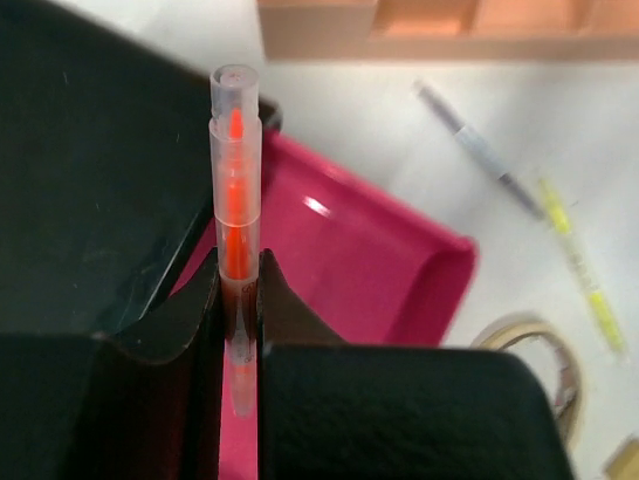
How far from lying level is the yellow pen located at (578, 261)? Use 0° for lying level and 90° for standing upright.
0°
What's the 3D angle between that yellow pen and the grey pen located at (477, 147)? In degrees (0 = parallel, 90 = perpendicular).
20°
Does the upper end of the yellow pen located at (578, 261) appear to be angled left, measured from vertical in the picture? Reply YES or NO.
YES
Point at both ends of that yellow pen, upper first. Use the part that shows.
(540, 178) and (620, 353)
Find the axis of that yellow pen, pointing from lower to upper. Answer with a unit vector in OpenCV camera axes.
[-0.32, -0.94, 0.07]
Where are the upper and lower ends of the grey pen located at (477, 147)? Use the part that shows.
(416, 82) and (542, 218)
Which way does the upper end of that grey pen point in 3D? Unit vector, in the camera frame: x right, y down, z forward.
[-0.63, -0.78, 0.04]
